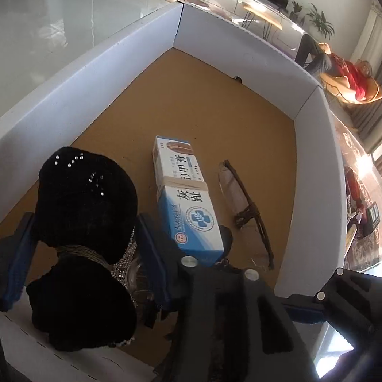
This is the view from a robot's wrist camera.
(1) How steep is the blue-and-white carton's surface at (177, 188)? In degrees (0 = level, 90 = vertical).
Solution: 18 degrees
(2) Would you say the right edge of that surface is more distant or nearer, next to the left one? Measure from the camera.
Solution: more distant
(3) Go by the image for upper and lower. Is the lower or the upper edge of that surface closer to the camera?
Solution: lower
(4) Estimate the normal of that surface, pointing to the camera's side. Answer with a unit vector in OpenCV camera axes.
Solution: (0.40, -0.65, -0.64)
